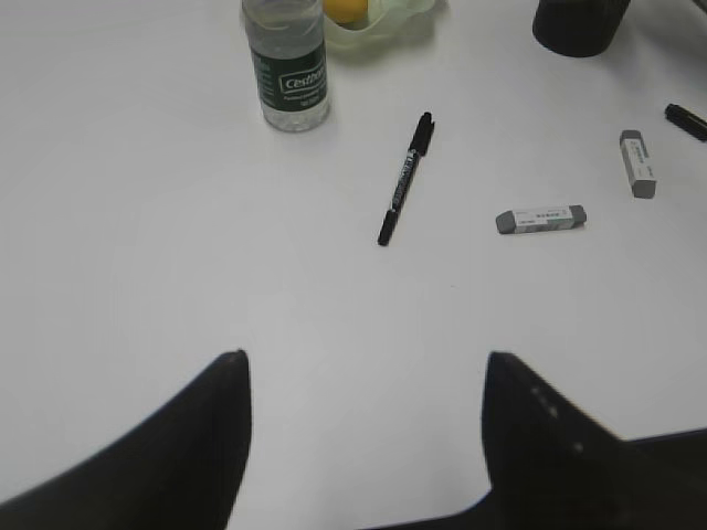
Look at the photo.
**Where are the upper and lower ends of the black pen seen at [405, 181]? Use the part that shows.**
[431, 113] and [380, 245]

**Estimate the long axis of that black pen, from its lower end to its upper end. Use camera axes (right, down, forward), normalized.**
[0.33, -0.81, 0.49]

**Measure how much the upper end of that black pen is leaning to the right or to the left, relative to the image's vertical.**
21 degrees right

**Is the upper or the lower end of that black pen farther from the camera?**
upper

